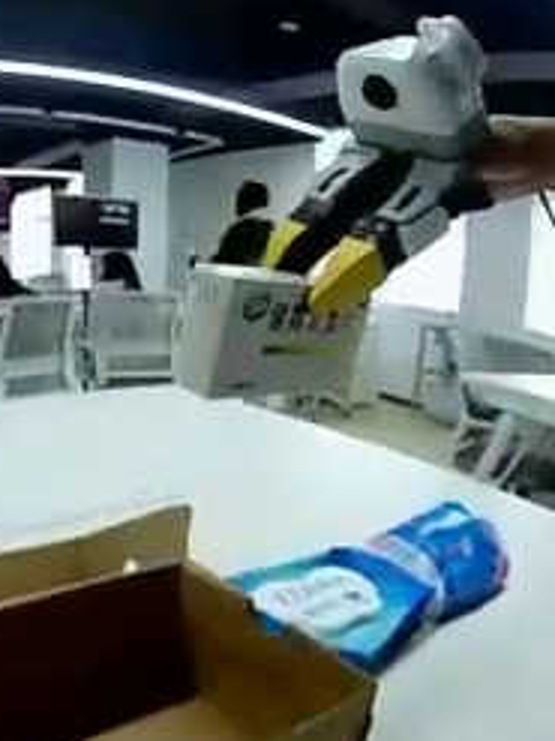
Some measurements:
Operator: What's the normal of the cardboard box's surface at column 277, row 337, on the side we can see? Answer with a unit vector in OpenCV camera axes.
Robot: (0.69, 0.37, -0.62)
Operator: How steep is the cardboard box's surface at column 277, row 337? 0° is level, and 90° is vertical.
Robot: 78°
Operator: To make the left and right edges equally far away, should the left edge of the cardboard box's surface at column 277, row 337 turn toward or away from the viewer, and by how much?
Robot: turn it away from the viewer by 47°
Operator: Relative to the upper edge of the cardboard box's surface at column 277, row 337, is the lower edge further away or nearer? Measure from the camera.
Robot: further away
